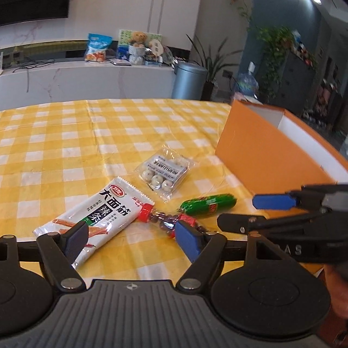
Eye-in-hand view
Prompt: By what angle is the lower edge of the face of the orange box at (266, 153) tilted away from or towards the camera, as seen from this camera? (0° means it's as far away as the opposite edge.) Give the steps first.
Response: Normal (right, down, forward): [-0.85, 0.12, -0.51]
Result: 4° away from the camera

